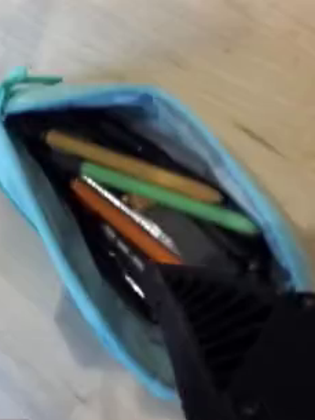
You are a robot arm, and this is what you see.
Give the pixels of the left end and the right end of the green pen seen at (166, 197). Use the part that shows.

(81, 167) and (258, 230)

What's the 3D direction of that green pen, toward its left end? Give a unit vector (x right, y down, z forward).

(-0.93, -0.35, 0.12)

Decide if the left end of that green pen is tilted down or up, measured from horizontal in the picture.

Up

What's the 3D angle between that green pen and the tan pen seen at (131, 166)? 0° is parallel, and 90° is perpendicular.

5°

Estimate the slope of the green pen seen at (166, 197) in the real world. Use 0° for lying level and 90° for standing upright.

3°

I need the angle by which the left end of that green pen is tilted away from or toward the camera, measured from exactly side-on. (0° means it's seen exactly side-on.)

7° away

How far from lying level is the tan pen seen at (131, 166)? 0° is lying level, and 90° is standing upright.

8°

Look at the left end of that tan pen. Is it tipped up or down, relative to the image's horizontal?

Up

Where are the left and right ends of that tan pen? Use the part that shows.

(45, 135) and (222, 199)

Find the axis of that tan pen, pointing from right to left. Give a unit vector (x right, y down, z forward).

(-0.93, -0.37, 0.03)

